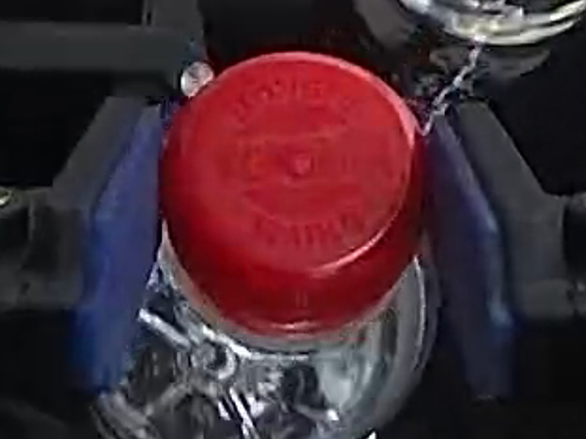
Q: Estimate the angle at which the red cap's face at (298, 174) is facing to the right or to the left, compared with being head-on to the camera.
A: 4 degrees to the right
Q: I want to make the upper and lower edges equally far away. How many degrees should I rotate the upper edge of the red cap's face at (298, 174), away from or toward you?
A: turn it 27 degrees toward me
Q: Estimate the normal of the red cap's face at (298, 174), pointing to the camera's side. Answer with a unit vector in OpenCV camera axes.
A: x=0.06, y=-0.42, z=-0.91
